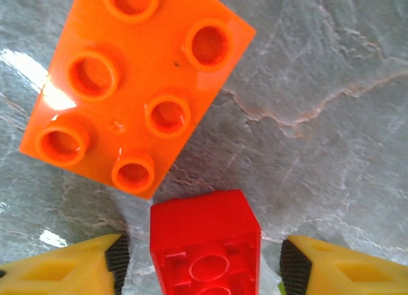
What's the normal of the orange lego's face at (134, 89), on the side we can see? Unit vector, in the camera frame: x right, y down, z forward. (0.19, 0.43, -0.88)
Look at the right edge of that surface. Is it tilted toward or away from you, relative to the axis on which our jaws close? Away
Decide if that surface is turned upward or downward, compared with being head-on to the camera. Down
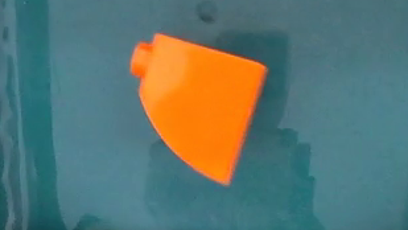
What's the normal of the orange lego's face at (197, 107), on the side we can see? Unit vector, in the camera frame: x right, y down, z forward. (-0.06, 0.08, -1.00)
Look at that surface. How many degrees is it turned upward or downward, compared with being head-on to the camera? 4° down
